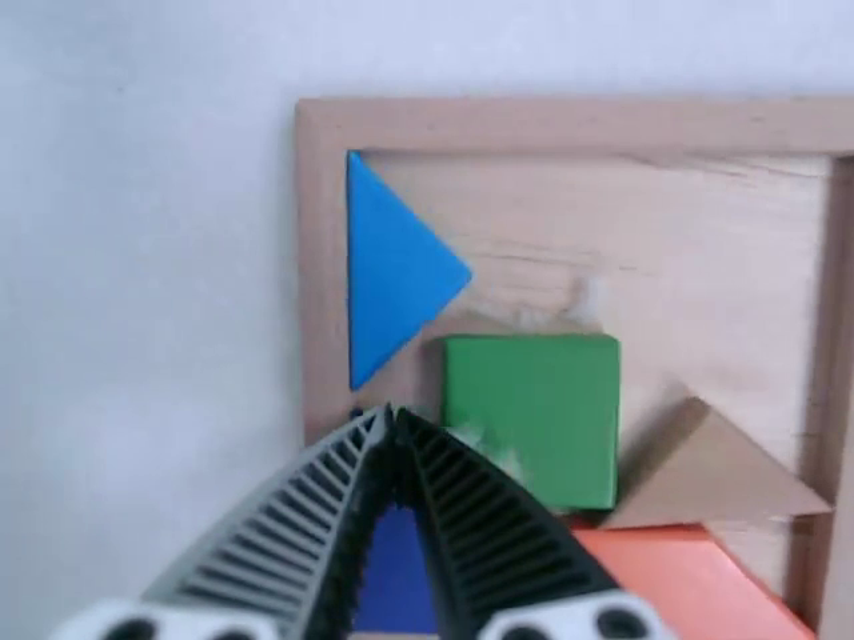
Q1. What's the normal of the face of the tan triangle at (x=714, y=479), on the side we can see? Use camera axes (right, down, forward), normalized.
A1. x=-0.01, y=0.07, z=-1.00

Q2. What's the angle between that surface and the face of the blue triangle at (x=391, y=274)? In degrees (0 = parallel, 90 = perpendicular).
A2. 5 degrees.

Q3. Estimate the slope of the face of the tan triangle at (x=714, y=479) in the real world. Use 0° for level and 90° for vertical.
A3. 3 degrees.

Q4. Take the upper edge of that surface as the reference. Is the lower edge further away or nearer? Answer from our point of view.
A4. Further away.

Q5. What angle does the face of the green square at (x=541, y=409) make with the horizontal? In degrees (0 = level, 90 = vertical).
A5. 2 degrees.

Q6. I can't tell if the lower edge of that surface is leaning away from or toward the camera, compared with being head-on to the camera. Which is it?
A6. Away from the camera.

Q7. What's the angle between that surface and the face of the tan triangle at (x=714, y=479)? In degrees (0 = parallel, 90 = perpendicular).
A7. 2 degrees.

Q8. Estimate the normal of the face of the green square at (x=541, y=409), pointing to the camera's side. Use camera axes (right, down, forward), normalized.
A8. x=-0.04, y=0.09, z=-0.99

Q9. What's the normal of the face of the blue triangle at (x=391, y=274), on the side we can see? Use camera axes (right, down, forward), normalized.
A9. x=-0.07, y=0.12, z=-0.99

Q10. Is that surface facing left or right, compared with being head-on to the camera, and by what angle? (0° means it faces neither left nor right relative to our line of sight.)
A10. Left by 7 degrees.

